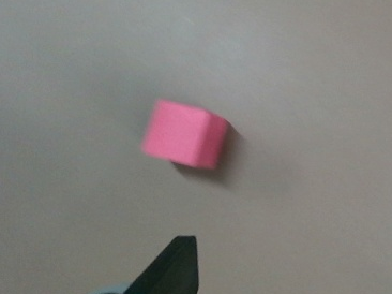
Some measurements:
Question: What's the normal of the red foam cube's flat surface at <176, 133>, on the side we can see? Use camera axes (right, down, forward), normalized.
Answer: x=-0.42, y=-0.14, z=-0.90

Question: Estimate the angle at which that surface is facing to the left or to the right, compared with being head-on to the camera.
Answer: 27° to the left.

